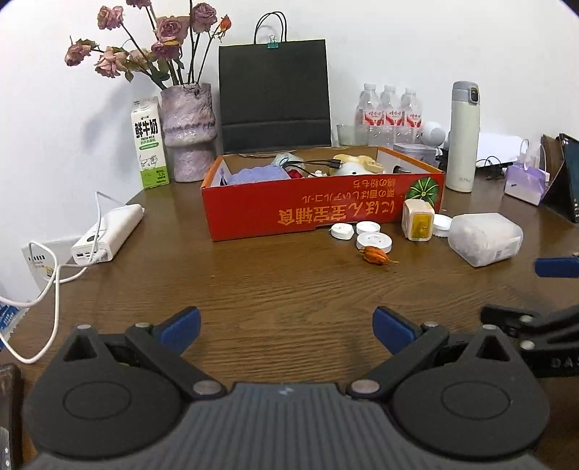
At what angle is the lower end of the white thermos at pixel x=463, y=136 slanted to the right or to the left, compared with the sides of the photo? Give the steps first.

Ends: lower x=456, y=191; upper x=466, y=80
Result: 5 deg left

